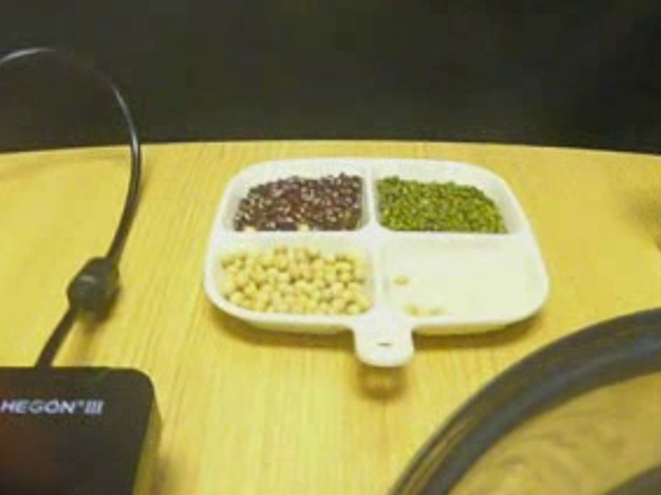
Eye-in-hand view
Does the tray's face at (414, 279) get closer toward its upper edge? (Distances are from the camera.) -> no
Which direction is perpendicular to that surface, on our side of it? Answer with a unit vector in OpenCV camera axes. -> x=-0.02, y=-0.82, z=-0.57
